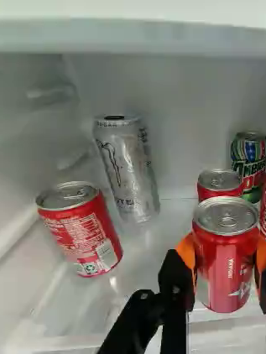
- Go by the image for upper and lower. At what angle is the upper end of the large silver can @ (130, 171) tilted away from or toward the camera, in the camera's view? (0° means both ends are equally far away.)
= 26 degrees toward
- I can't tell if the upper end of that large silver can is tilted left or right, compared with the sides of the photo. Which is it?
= left
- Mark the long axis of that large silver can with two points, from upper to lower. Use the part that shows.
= (115, 114) and (143, 221)
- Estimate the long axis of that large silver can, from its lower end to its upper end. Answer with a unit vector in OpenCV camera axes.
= x=-0.18, y=-0.88, z=-0.44
